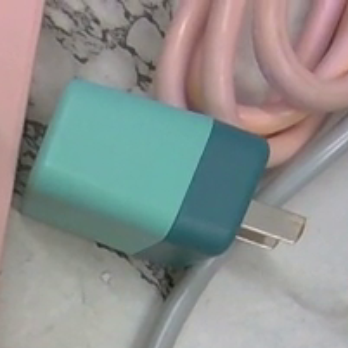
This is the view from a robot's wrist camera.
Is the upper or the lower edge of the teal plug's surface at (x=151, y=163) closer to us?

the lower edge

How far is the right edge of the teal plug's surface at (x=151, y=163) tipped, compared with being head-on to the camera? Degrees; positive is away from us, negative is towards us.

12

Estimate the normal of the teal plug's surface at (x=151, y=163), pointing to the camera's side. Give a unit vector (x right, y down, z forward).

x=0.23, y=-0.19, z=-0.95

